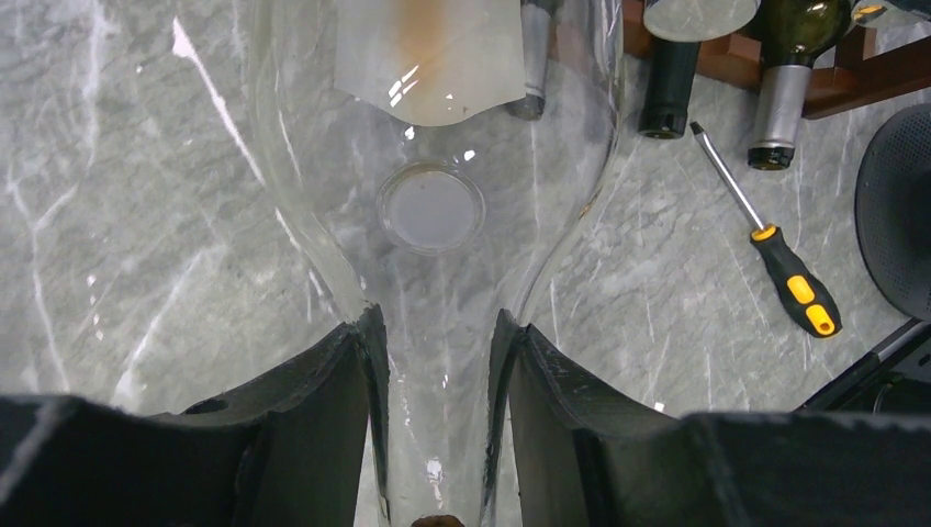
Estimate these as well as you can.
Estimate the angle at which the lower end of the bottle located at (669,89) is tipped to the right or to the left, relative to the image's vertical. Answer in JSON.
{"direction": "left", "degrees": 9}
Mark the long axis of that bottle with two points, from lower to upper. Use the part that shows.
(661,138) and (677,36)
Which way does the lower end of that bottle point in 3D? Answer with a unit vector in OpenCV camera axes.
(-0.13, 0.99, 0.08)
